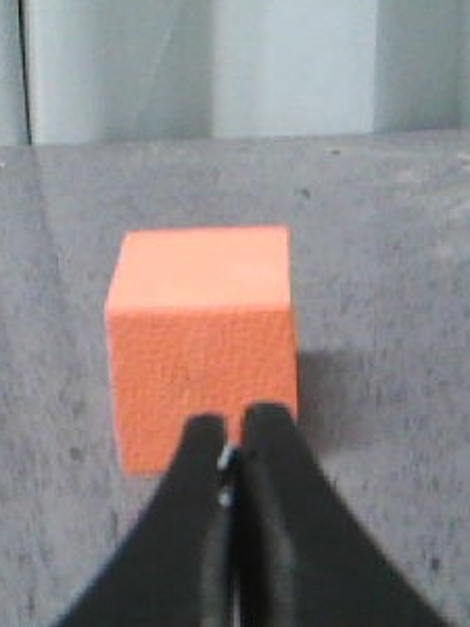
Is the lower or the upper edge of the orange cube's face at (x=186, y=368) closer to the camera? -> the upper edge
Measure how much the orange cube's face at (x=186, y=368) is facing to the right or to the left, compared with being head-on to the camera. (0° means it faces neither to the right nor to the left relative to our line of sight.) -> 4° to the left
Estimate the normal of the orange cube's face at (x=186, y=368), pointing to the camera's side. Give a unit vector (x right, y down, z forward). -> (-0.01, 0.46, -0.89)
